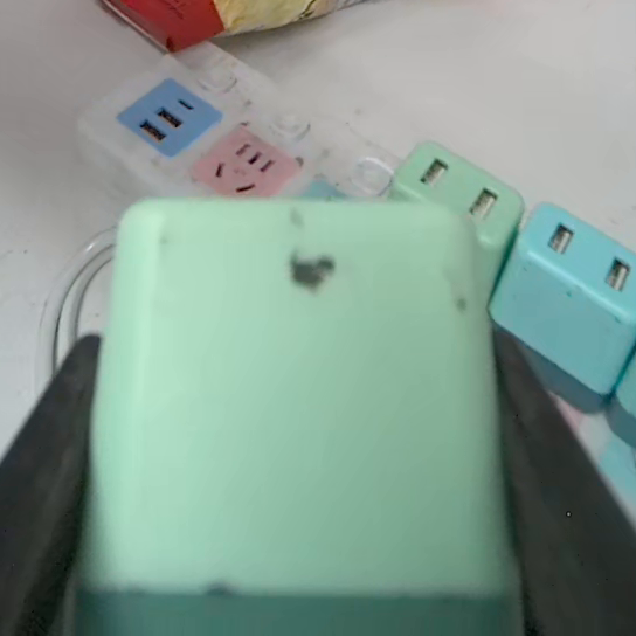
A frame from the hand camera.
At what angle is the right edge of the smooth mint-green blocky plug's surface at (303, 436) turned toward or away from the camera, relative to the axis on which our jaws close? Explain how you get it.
Normal (right, down, forward): [0.00, -0.15, -0.99]
Line between the fingertips: [1.00, -0.01, 0.04]
Result: 2° toward

